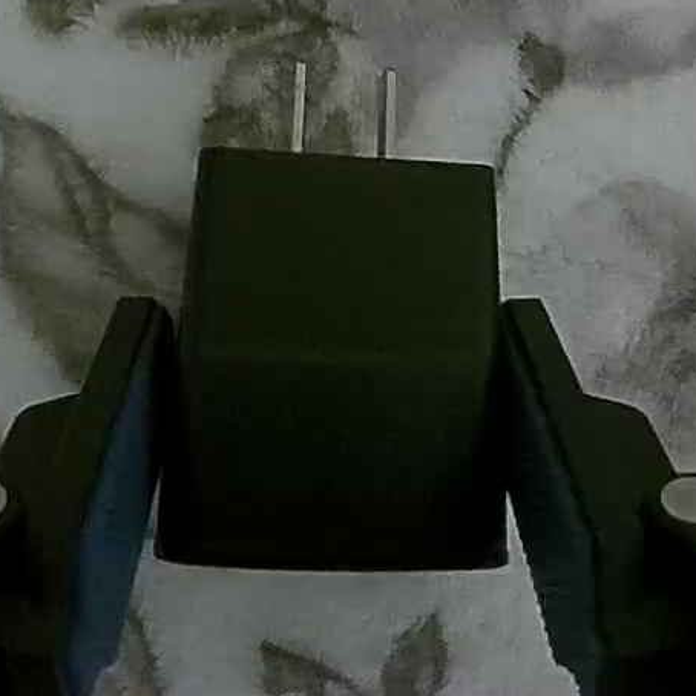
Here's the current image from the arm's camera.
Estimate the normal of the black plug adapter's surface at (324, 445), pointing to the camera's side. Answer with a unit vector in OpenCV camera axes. [0.09, 0.19, -0.98]
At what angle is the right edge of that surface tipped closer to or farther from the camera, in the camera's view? Farther by 4 deg
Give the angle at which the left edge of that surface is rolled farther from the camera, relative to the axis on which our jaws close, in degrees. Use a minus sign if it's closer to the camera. -3
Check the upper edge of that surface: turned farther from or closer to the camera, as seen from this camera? Closer
